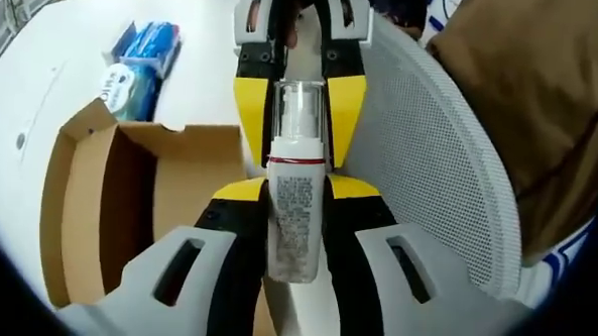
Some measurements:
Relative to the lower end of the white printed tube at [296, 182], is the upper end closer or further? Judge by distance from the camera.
Closer
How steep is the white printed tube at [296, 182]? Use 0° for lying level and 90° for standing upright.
30°
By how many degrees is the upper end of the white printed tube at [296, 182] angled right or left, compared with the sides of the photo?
4° right
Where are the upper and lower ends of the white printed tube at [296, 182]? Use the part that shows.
[301, 81] and [288, 281]
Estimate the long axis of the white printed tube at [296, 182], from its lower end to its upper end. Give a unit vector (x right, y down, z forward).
[0.06, -0.99, -0.11]
